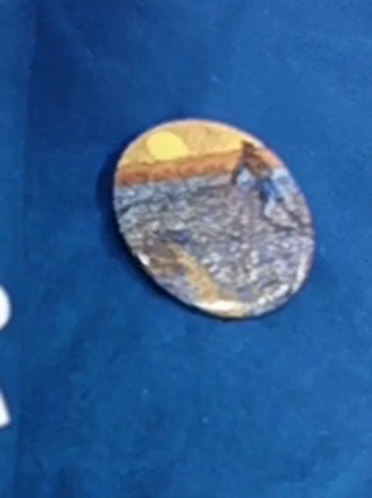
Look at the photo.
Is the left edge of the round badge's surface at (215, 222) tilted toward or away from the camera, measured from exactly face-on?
toward
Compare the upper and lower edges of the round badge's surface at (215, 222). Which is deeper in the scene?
upper
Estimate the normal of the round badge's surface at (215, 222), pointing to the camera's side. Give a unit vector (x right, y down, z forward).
x=0.36, y=-0.46, z=-0.81
